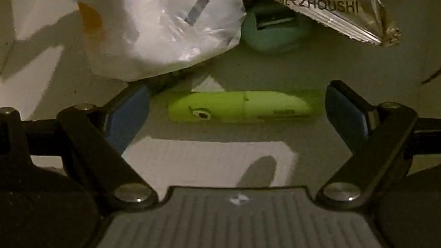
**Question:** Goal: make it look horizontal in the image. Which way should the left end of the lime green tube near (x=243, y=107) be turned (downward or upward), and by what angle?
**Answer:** Turn it upward by 2 degrees

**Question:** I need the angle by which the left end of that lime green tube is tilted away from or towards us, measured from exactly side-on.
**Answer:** Away from us by 6 degrees

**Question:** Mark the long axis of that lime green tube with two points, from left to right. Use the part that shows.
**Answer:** (x=162, y=107) and (x=324, y=103)

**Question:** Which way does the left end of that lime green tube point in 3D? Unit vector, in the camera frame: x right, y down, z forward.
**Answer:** (-0.99, 0.01, 0.16)

